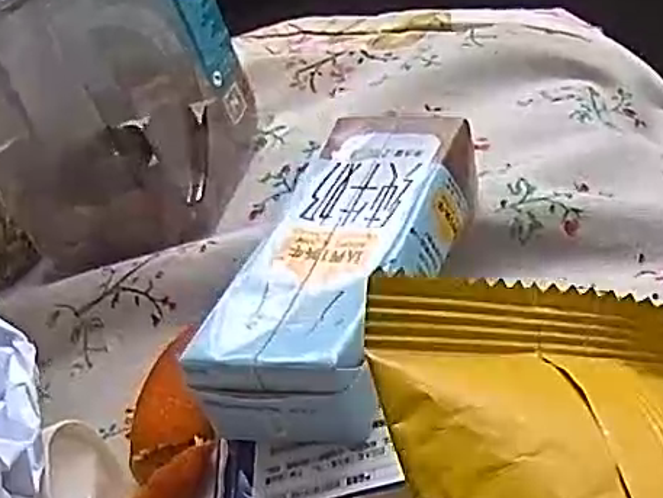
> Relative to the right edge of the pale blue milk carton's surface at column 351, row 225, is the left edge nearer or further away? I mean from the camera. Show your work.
Normal (right, down, forward): x=-0.20, y=-0.76, z=-0.62
Result: further away
